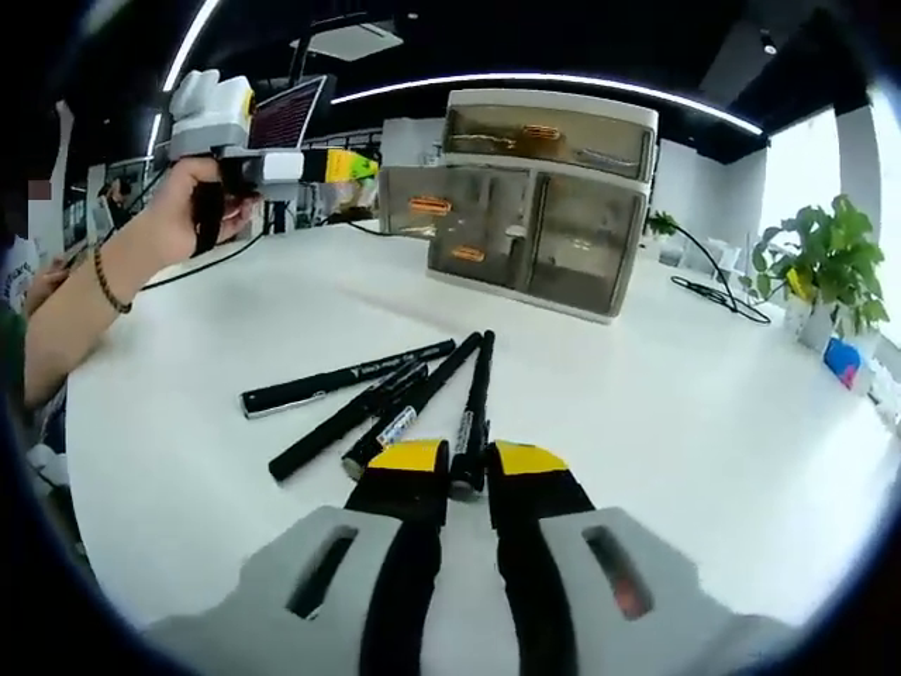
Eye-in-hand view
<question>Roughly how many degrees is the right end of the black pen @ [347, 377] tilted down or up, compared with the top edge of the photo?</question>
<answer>17° up.</answer>
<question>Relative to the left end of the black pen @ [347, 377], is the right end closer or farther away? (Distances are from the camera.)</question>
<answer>Farther away.</answer>
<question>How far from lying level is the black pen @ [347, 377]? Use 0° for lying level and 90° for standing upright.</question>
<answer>0°.</answer>
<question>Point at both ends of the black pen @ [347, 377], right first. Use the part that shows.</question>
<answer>[454, 342] and [241, 407]</answer>
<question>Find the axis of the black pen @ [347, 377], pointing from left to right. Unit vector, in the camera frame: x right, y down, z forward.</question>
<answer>x=0.77, y=-0.24, z=0.59</answer>
